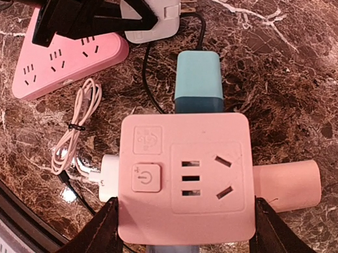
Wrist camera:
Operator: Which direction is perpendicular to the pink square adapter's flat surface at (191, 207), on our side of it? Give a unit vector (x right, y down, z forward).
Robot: (-0.07, -0.29, -0.95)
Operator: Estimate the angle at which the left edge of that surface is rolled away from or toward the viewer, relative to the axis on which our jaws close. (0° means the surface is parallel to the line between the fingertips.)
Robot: 1° toward the viewer
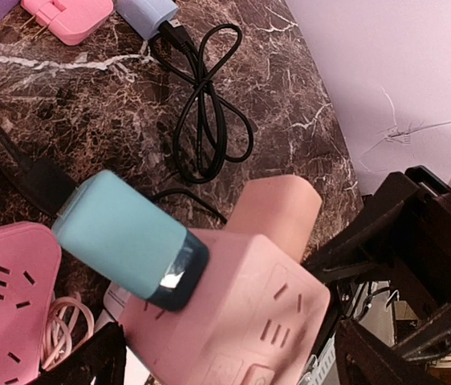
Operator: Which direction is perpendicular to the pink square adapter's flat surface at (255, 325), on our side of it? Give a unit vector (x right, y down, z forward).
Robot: (0.62, -0.11, -0.78)
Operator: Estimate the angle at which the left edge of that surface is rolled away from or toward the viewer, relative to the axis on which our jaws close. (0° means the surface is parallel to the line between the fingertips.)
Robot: 40° toward the viewer
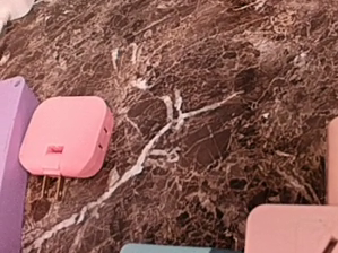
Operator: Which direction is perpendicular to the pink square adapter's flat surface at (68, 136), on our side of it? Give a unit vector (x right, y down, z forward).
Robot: (-0.26, -0.50, -0.82)
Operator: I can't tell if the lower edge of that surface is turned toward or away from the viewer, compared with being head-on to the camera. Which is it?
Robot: toward the viewer
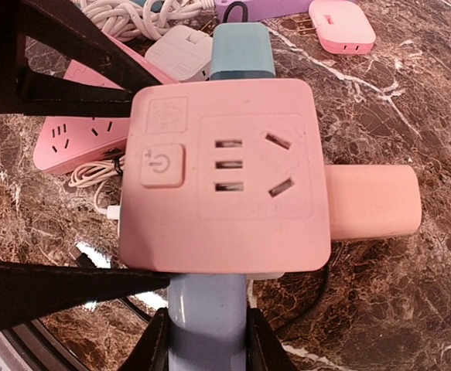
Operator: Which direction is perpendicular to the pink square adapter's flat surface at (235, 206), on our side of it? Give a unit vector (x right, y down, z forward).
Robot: (-0.06, -0.25, -0.97)
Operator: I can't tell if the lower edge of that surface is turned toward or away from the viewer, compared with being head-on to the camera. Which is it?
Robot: toward the viewer
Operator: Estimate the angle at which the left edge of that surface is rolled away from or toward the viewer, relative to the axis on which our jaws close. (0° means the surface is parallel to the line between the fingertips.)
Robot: 7° away from the viewer
